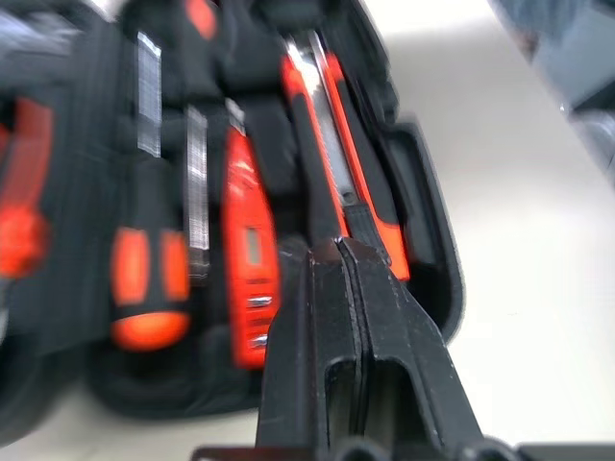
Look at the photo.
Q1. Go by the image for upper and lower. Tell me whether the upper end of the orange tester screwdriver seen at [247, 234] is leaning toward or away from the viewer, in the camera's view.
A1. Away.

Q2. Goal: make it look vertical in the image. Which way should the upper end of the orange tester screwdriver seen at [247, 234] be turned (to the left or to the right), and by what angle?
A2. Turn it 5° right.

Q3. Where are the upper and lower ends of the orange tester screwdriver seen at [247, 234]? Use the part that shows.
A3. [237, 100] and [258, 368]

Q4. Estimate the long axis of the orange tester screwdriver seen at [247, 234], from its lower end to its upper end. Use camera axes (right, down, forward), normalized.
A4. [-0.14, -0.86, 0.49]

